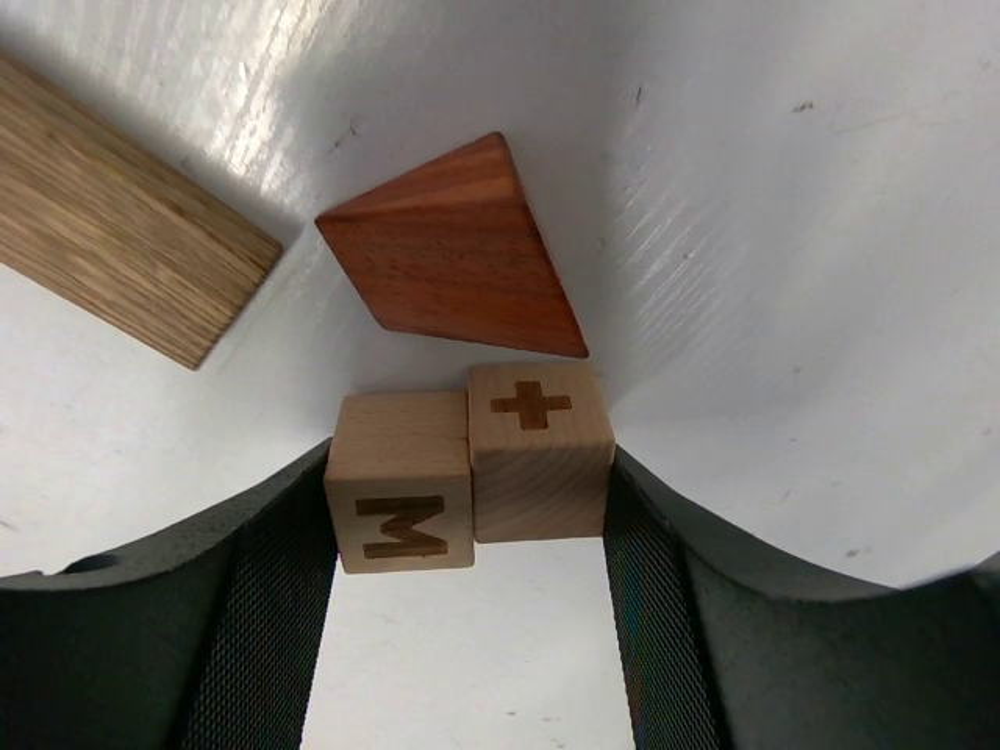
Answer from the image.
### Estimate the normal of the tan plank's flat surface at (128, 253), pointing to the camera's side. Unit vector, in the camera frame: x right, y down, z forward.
x=0.07, y=0.55, z=-0.83

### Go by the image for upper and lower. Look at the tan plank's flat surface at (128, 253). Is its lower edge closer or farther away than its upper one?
farther away

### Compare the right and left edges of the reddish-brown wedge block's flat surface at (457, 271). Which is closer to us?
the right edge

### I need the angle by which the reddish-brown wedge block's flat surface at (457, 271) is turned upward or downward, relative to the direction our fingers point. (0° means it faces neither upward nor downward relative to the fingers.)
downward by 4 degrees

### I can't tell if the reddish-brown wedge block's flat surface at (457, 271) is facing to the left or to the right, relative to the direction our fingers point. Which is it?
to the left

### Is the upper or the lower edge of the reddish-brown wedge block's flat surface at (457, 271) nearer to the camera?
the upper edge

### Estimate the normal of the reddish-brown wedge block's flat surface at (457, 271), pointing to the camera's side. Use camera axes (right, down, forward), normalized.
x=-0.59, y=0.65, z=-0.47

